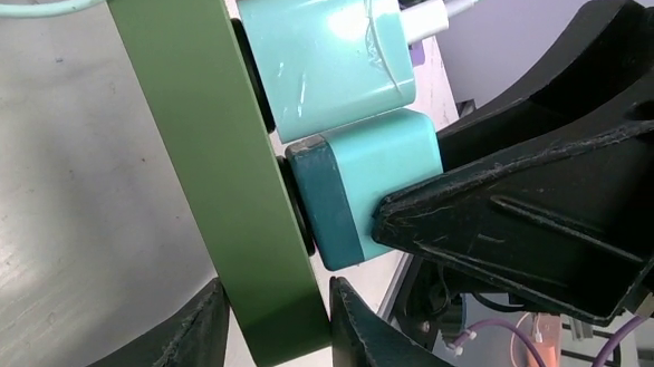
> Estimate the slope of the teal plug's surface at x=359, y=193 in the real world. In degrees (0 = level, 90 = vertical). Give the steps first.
Normal (right, down, forward): (0.19, 0.30, -0.94)
Up: (0.82, -0.14, -0.55)
Result: 51 degrees
